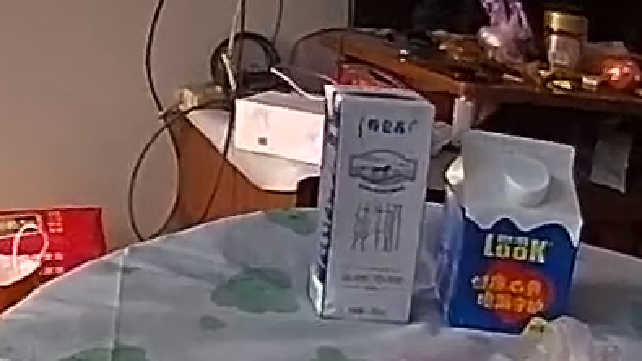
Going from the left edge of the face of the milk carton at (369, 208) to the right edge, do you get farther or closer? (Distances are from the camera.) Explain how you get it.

Normal (right, down, forward): [0.18, 0.28, -0.94]
Result: Farther

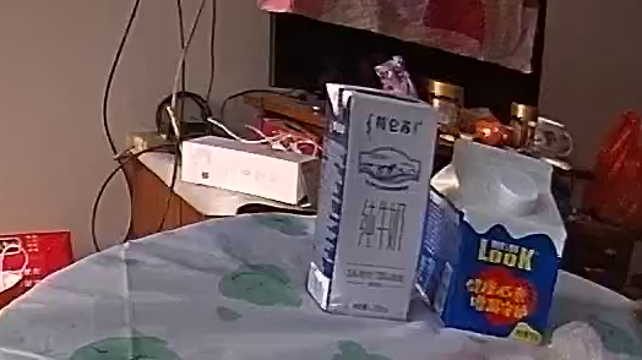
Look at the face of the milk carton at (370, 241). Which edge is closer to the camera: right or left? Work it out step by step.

Normal (right, down, forward): [0.32, 0.23, -0.92]
Result: The left edge

